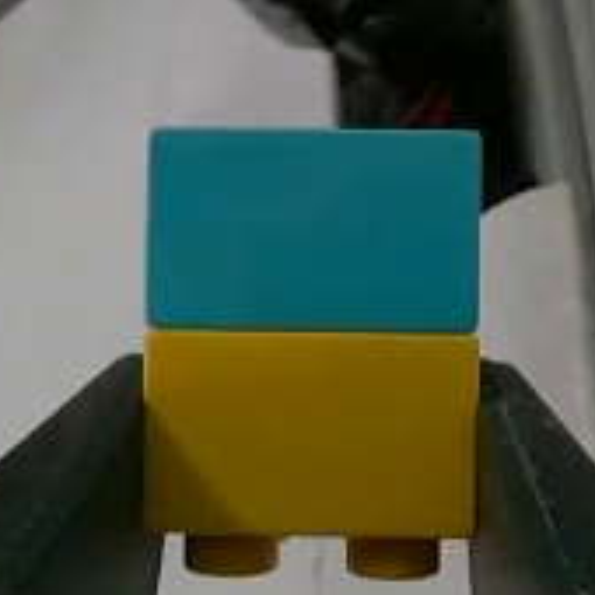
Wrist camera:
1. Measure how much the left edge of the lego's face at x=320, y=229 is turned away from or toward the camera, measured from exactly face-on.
Away from the camera by 3 deg
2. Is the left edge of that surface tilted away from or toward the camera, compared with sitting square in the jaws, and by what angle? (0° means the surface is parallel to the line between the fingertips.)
0 deg
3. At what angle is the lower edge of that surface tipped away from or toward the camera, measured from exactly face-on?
Toward the camera by 5 deg
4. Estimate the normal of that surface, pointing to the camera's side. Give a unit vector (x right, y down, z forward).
(-0.06, -0.04, -1.00)
